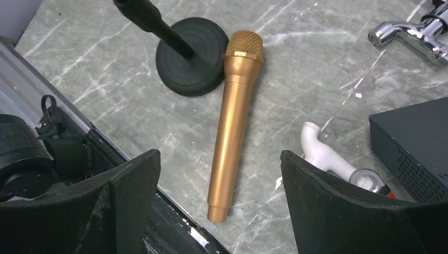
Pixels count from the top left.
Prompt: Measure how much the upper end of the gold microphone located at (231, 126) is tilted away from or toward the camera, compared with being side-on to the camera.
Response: 3 degrees toward

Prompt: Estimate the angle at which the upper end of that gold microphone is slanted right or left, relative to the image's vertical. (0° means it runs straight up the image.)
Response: 10 degrees right

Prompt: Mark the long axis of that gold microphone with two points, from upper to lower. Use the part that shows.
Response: (248, 30) and (214, 222)

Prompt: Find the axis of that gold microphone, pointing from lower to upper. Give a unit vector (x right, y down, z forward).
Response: [0.18, -0.98, -0.05]

